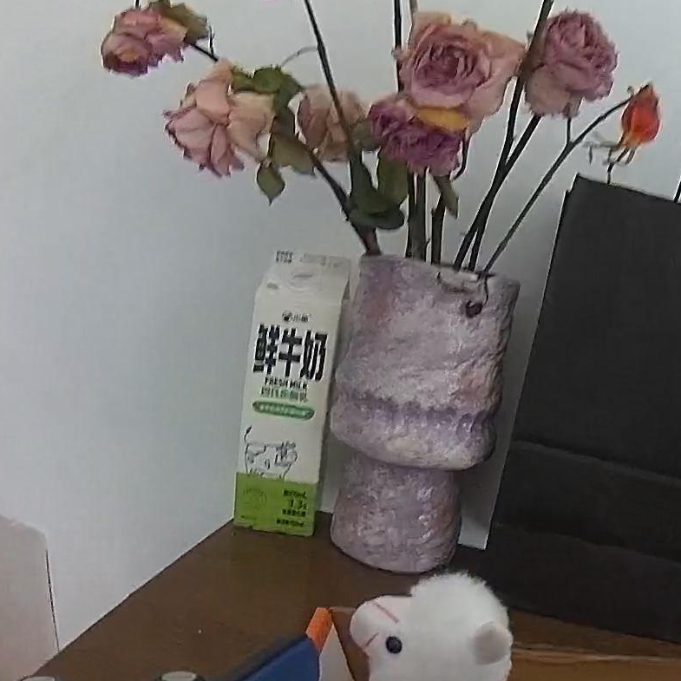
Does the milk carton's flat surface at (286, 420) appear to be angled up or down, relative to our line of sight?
down

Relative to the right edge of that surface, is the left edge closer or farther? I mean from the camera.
farther

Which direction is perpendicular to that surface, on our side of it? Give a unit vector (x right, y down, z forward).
(-0.11, 0.10, -0.99)

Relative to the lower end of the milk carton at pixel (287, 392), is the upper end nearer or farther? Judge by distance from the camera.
nearer

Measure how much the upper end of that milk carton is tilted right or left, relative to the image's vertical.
right by 6°

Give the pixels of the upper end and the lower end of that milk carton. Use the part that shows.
(307, 253) and (276, 532)

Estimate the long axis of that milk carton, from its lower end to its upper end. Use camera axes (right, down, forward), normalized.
(0.13, -0.99, -0.10)

